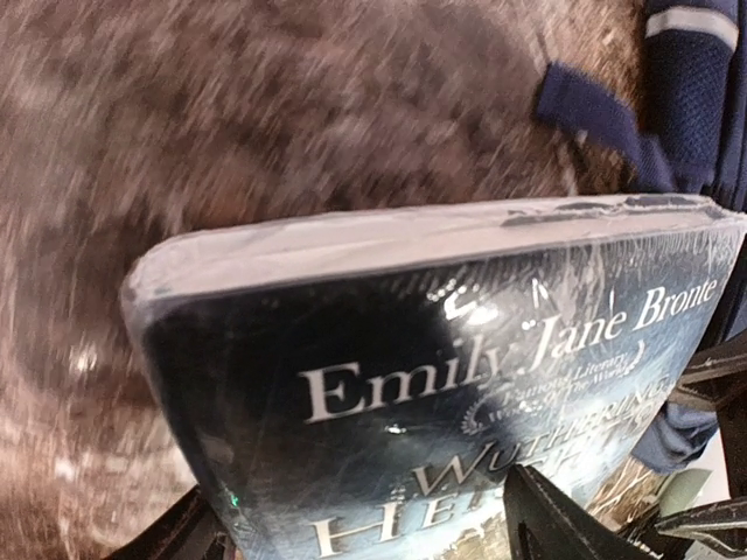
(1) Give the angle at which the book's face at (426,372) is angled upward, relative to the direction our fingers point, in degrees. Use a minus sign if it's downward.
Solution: -5
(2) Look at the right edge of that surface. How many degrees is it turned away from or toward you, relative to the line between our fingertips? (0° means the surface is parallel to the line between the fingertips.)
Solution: 17 deg away from me
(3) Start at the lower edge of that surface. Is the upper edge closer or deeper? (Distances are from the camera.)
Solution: Closer
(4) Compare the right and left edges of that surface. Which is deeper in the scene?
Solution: The right edge
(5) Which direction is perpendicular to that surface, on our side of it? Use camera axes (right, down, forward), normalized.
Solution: (0.30, 0.46, -0.84)
